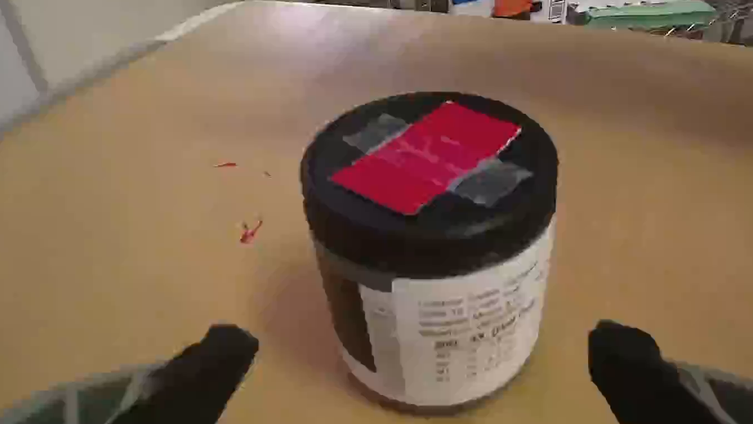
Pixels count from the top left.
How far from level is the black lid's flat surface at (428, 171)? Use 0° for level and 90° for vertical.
2°
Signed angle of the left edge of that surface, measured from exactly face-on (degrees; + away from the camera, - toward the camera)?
1
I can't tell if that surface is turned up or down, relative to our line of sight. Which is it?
up
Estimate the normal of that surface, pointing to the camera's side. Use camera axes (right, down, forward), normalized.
[-0.08, -0.75, -0.65]
